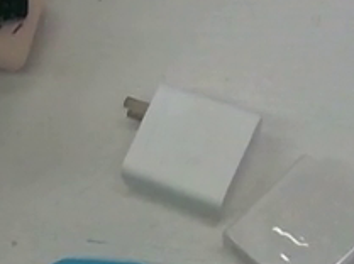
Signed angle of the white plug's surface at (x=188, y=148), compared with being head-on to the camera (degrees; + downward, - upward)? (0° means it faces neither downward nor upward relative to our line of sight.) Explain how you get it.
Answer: Normal (right, down, forward): x=-0.10, y=-0.37, z=-0.92
Result: -21
